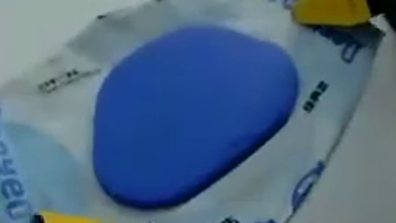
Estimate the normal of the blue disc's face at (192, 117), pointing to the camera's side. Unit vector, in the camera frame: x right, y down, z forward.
x=0.14, y=-0.52, z=-0.84
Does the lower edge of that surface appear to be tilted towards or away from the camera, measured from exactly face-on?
Towards.
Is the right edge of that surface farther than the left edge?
Yes.
